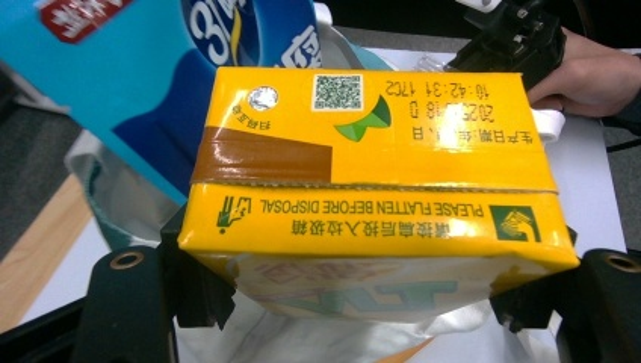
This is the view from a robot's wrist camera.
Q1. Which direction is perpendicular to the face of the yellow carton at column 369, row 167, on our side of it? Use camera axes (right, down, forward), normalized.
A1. [-0.06, -0.42, -0.91]

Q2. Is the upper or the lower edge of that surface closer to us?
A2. The lower edge.

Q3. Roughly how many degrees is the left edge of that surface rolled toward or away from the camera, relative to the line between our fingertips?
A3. Away from the camera by 3°.

